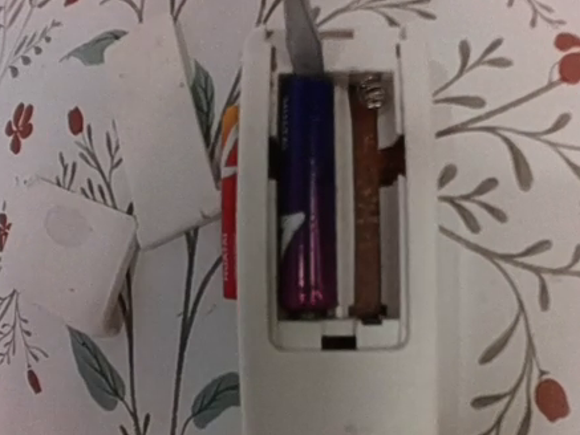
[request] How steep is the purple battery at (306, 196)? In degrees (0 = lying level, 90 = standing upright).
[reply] 2°
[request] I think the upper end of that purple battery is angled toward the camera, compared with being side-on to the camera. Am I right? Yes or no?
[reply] No
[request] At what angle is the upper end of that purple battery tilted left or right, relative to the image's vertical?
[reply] Left by 1°
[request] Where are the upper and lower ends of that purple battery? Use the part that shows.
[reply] (305, 76) and (308, 316)
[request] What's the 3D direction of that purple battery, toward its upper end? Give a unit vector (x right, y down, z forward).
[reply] [-0.01, -0.99, 0.14]
